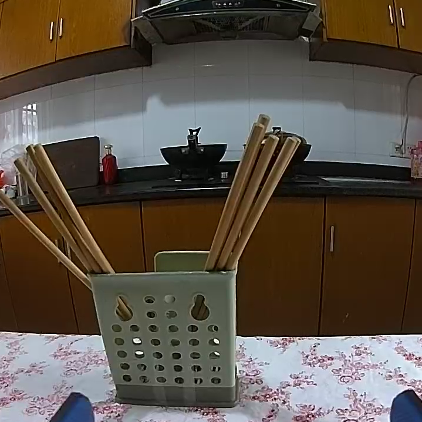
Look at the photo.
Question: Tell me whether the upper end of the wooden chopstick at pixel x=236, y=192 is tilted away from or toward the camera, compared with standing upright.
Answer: toward

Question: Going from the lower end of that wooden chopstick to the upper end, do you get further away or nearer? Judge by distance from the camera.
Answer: nearer

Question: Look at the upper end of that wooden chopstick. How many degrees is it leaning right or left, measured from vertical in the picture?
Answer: 20 degrees right

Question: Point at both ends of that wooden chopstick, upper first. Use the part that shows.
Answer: x=264, y=114 and x=208, y=271

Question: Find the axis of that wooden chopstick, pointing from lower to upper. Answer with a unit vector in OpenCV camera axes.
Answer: [0.26, -0.83, -0.50]

